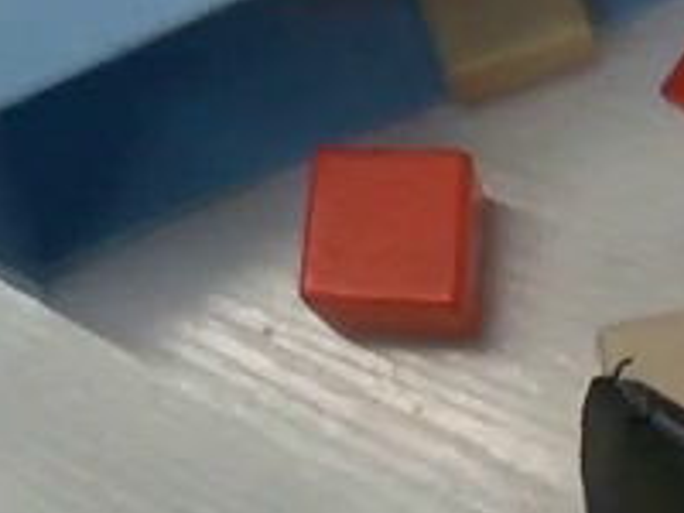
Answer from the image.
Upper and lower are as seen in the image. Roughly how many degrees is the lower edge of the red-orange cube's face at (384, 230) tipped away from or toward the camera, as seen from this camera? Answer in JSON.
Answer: {"direction": "toward", "degrees": 15}
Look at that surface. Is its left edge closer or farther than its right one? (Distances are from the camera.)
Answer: farther
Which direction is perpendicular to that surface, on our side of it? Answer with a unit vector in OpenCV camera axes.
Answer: (-0.19, -0.24, -0.95)
